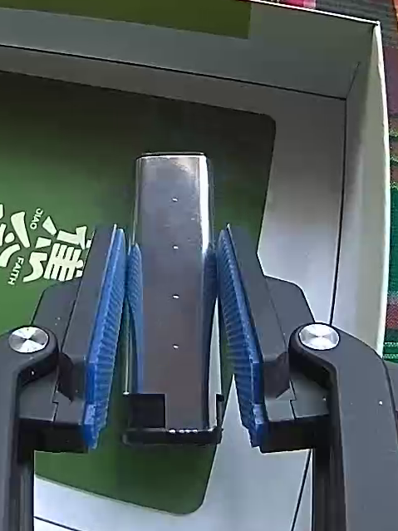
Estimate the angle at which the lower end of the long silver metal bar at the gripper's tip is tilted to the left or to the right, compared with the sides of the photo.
Left by 2°.
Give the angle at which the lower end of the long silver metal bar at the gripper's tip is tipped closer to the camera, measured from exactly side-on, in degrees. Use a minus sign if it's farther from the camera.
16
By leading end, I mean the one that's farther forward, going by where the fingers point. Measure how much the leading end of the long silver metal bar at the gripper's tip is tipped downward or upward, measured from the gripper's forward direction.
Up by 39°.
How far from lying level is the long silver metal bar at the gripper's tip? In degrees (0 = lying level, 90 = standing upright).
3°.
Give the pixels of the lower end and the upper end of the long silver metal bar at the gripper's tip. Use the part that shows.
(169,444) and (178,153)
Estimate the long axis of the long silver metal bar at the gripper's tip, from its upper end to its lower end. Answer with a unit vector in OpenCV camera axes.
x=-0.01, y=0.95, z=-0.32
